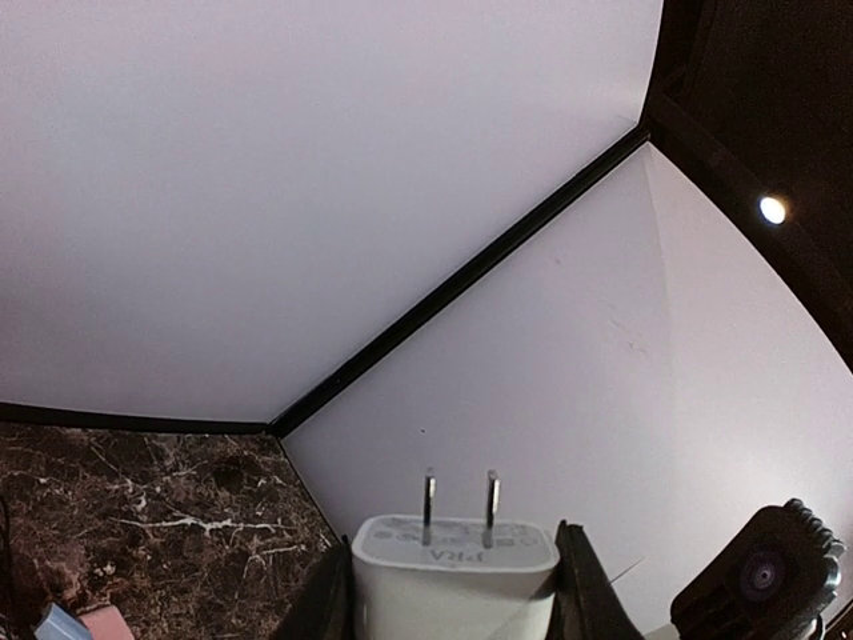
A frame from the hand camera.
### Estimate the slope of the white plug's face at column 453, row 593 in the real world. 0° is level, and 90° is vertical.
84 degrees

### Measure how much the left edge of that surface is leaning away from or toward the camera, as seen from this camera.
4 degrees toward

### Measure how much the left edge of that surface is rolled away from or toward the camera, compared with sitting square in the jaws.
0 degrees

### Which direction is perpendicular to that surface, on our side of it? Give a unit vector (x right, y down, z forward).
[0.01, -0.04, -1.00]

